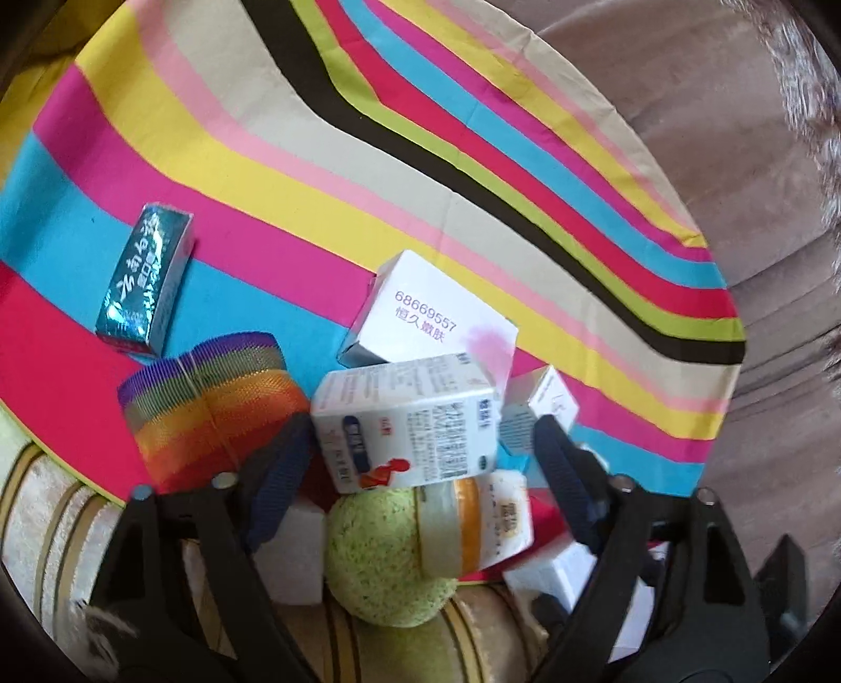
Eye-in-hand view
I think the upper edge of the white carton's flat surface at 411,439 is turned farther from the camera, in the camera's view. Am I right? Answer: No
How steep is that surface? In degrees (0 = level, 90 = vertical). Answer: 43 deg
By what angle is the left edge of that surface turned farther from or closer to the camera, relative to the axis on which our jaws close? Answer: 4 deg closer to the camera
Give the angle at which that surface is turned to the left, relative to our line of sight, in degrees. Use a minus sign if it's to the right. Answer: -4
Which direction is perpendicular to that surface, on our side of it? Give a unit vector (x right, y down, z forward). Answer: x=0.08, y=0.26, z=-0.96
